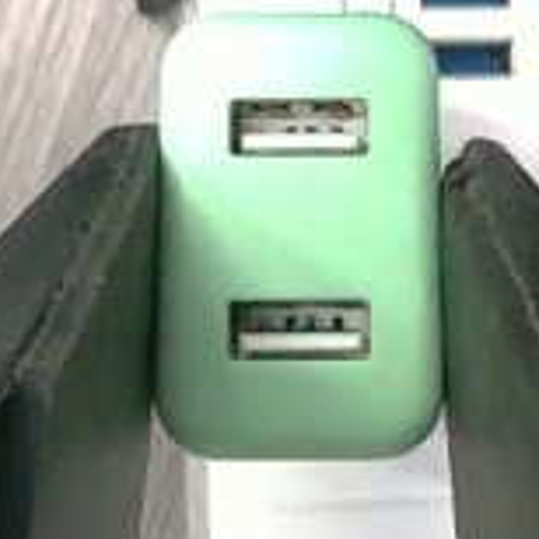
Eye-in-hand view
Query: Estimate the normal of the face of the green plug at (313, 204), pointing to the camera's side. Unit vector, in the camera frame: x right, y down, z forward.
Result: (-0.01, -0.03, -1.00)
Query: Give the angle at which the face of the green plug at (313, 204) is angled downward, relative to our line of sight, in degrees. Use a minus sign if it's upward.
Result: -4
